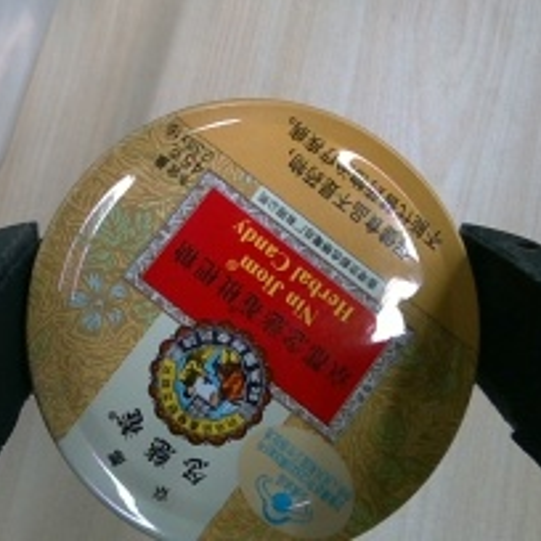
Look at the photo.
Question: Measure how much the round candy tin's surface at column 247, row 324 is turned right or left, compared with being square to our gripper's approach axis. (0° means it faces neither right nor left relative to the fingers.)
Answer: 2° right

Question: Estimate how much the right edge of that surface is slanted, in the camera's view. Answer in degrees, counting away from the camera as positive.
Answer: 7

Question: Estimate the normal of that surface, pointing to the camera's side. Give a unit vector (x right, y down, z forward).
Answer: (0.17, 0.01, -0.99)

